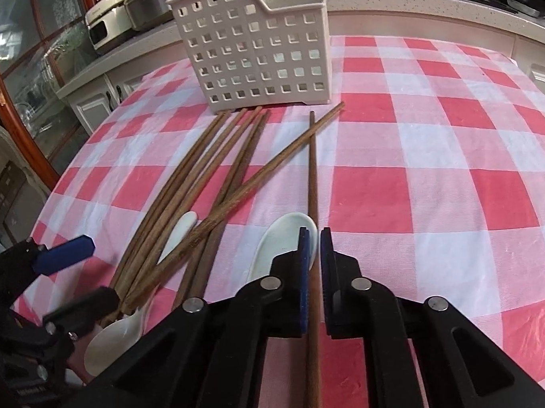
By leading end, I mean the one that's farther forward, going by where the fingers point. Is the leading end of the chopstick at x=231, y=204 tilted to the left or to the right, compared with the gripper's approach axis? to the right
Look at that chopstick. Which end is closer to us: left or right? the left end
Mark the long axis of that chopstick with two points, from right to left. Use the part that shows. x=344, y=103 and x=126, y=309
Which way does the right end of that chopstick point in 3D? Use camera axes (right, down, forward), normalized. x=0.67, y=-0.67, z=0.31
